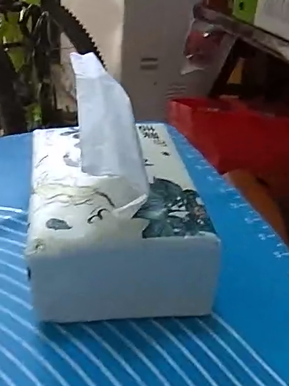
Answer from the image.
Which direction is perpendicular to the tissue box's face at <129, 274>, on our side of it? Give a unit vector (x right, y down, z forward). x=0.15, y=0.48, z=-0.86
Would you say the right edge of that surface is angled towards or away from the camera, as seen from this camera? away from the camera
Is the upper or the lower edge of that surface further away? the lower edge
